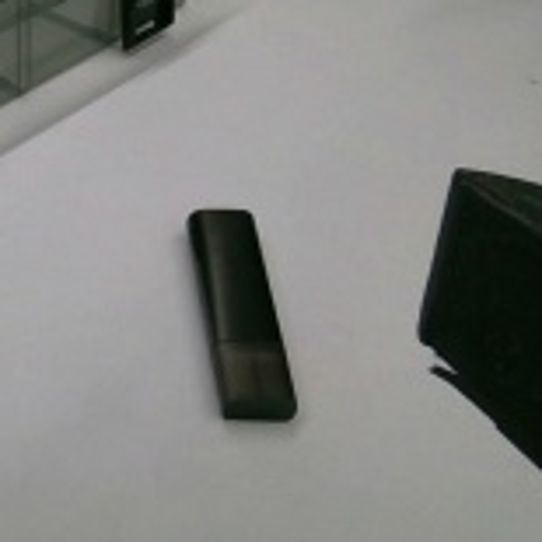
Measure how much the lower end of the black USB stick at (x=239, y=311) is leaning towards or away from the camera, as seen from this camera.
towards by 38 degrees
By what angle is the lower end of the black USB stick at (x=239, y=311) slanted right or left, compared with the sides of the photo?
right by 12 degrees
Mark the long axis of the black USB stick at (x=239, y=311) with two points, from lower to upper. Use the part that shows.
(x=263, y=421) and (x=217, y=207)
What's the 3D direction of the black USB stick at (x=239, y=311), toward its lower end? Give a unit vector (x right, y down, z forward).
x=0.18, y=0.75, z=-0.63
